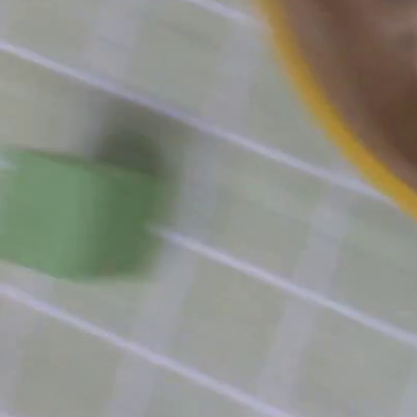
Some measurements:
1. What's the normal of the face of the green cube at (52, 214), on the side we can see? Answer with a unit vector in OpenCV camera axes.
x=-0.60, y=0.25, z=-0.76
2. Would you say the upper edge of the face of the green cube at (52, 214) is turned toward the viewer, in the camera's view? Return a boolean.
True
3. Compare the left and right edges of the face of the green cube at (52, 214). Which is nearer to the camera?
The right edge.
